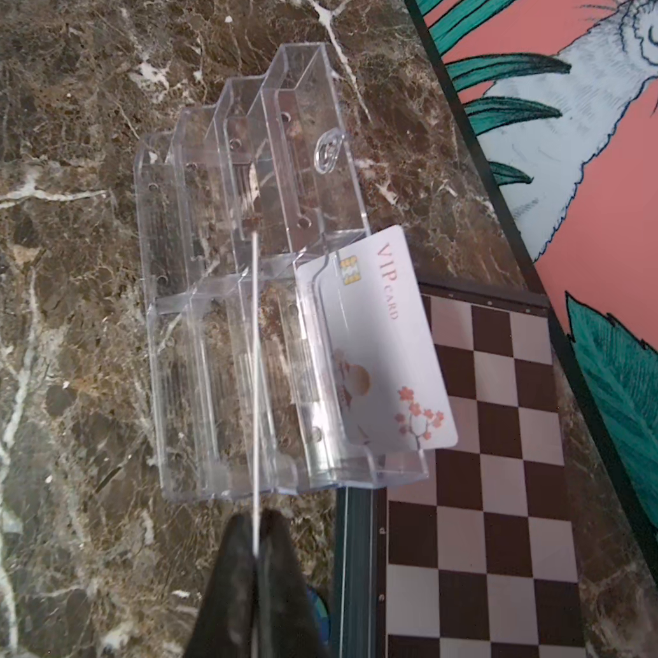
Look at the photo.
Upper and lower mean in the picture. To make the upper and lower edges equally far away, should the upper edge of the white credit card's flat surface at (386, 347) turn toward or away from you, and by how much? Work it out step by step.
Normal (right, down, forward): (-0.51, -0.04, -0.86)
Result: 0 deg

